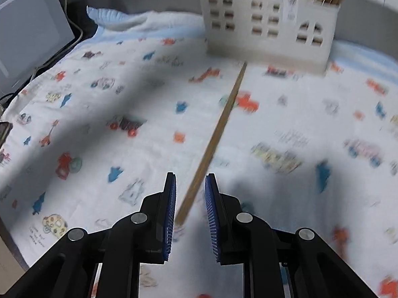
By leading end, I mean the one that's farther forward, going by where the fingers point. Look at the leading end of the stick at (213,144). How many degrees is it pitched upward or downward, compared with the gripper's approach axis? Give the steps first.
Ends: upper (246,62); lower (176,225)
Axis, lower to upper (right, down, forward): [0.37, -0.79, 0.49]
Fingers: [-0.05, -0.35, 0.93]
Result: 39° upward
